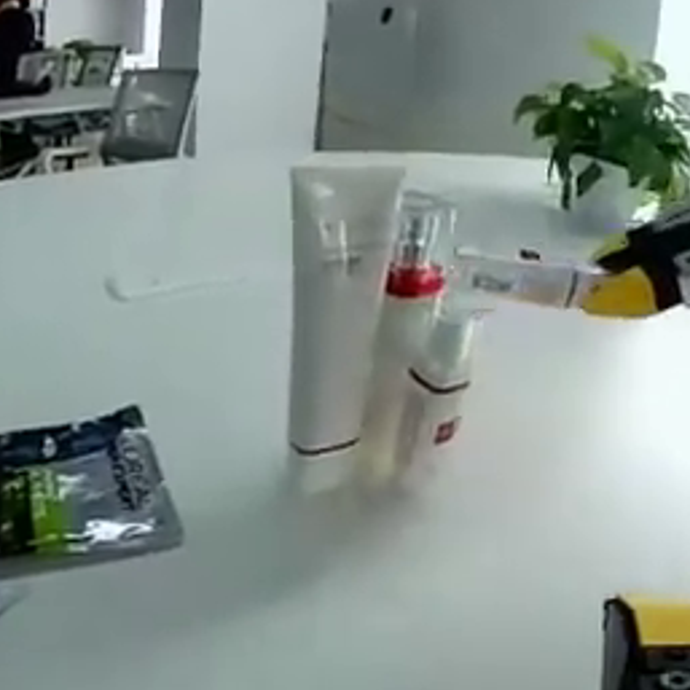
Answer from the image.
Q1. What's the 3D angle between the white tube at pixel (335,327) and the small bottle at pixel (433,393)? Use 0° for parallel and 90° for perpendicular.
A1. 6°

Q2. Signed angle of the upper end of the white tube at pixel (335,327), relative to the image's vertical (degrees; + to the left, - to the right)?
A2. -6

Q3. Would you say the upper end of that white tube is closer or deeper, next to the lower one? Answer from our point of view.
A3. Closer

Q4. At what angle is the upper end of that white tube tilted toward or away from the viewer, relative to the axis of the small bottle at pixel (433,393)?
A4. 3° toward

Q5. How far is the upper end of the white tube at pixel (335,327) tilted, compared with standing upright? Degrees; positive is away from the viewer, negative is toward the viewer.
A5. 3

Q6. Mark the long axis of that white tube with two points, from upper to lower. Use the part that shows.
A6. (351,164) and (318,491)

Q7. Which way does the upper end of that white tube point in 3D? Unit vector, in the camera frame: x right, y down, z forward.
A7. x=0.10, y=-0.89, z=-0.45

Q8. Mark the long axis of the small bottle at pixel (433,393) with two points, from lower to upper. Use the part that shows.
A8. (405,478) and (459,307)

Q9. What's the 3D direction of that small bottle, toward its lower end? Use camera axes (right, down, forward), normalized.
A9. x=-0.20, y=0.90, z=0.40

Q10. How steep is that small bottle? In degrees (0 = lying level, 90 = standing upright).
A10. 82°

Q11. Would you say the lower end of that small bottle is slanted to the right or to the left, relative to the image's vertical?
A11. Left

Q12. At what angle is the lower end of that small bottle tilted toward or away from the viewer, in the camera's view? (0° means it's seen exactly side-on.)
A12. 27° away

